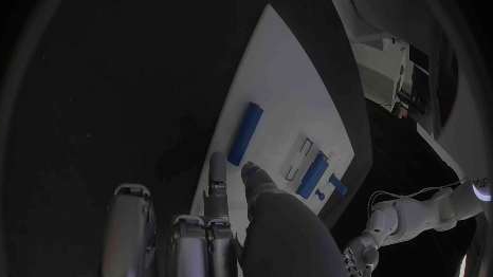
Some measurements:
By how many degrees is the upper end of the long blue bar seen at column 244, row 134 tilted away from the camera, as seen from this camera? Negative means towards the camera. -6
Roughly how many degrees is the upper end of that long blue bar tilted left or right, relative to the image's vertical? right by 24°
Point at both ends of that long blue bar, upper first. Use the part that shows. column 257, row 104 and column 231, row 163
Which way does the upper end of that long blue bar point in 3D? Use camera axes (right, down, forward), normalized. [0.48, -0.87, -0.12]
